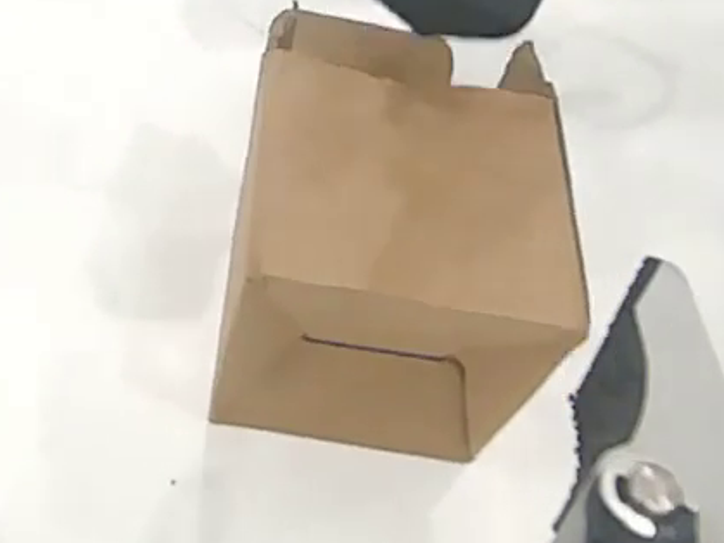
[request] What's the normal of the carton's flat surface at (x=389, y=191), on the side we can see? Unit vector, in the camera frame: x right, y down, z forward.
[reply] x=0.26, y=-0.52, z=-0.81
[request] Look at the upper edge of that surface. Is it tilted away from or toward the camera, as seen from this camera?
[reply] Away
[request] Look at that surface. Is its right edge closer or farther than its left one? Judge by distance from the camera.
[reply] Farther
